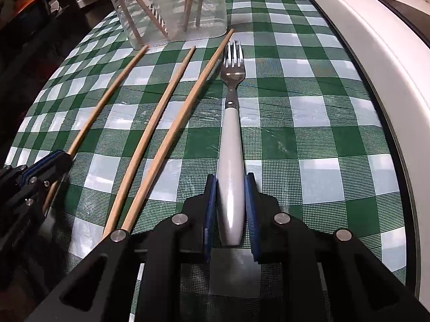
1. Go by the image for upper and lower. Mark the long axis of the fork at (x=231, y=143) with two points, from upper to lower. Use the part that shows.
(x=231, y=40) and (x=230, y=245)
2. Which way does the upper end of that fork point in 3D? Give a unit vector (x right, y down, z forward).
(0.05, -0.87, 0.49)
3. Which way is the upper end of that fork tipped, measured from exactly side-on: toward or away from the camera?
Away from the camera.
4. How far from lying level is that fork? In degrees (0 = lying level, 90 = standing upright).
4°.
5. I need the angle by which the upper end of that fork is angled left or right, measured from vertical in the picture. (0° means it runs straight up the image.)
0°.
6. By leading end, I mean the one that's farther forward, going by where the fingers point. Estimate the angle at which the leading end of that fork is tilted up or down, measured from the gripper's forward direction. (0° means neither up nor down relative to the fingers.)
38° up.
